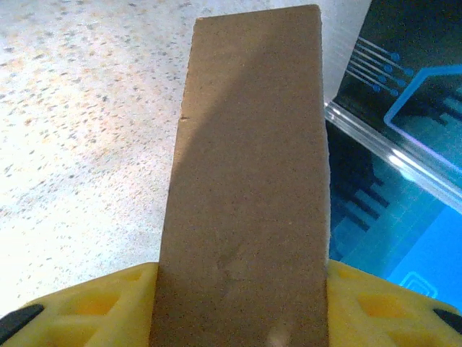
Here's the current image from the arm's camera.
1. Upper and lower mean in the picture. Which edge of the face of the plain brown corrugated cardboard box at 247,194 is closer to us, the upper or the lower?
The lower edge
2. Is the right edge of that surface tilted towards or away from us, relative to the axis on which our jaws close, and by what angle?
Towards us by 9°
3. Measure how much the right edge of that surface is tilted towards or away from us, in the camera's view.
Towards us by 8°
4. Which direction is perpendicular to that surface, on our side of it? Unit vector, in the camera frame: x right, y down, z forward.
[-0.18, -0.34, -0.92]
